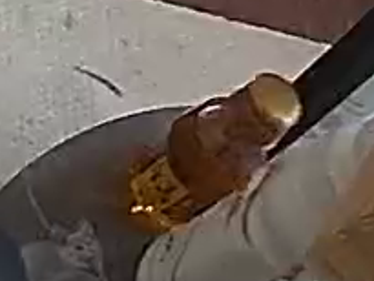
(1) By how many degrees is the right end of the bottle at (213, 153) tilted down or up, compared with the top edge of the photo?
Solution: 40 degrees up
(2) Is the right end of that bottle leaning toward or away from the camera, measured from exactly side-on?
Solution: toward
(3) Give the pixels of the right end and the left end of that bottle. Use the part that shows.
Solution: (292, 85) and (131, 218)
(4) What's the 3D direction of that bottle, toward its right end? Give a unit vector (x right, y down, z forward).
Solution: x=0.62, y=-0.52, z=-0.59
